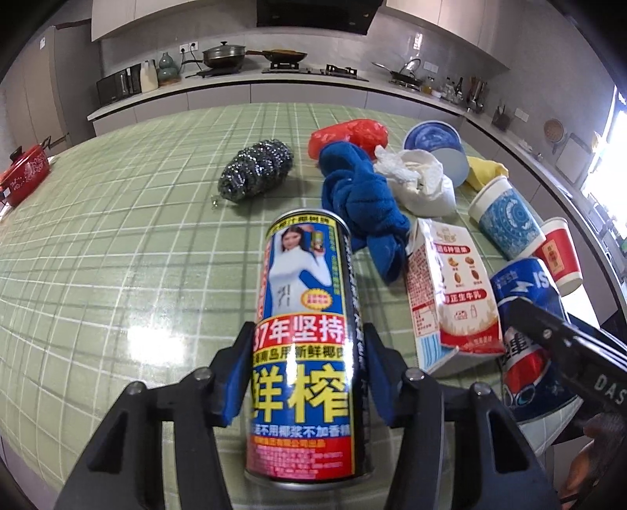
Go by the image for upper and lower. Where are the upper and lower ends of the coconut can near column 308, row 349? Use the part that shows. column 305, row 209 and column 311, row 485
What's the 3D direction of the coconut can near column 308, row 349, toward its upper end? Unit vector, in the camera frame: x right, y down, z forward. [-0.04, -0.81, 0.58]
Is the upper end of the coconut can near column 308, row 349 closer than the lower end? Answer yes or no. no
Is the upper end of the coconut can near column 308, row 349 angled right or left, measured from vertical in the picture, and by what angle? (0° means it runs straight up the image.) left by 1°
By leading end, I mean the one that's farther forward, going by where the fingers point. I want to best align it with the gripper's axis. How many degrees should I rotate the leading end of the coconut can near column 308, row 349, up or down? turn it down by 42°
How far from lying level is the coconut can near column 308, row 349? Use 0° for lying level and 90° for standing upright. 6°
